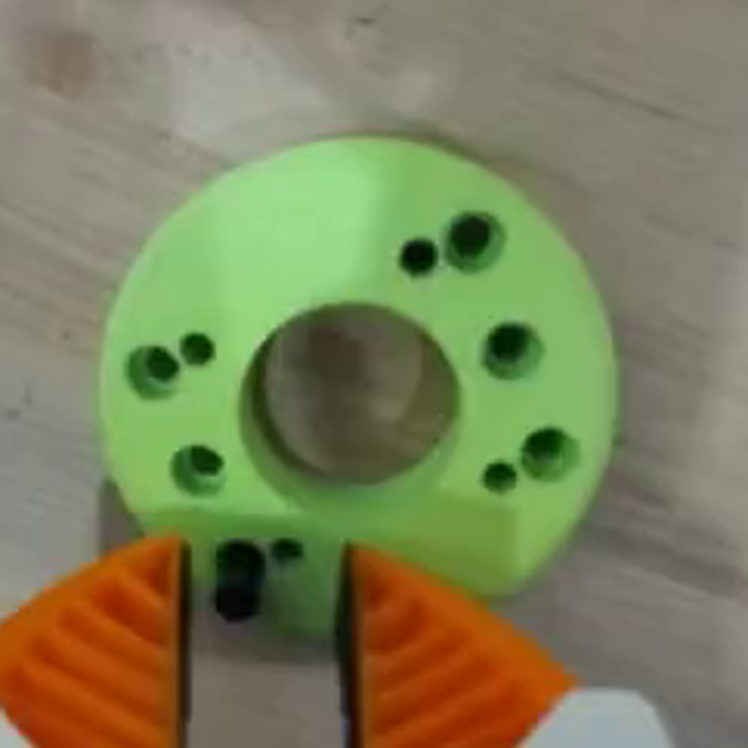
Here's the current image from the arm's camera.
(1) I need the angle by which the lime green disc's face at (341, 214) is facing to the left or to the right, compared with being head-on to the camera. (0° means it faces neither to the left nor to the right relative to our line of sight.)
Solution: 3 degrees left
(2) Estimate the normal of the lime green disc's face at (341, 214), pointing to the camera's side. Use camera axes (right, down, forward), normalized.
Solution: [-0.02, 0.20, -0.98]
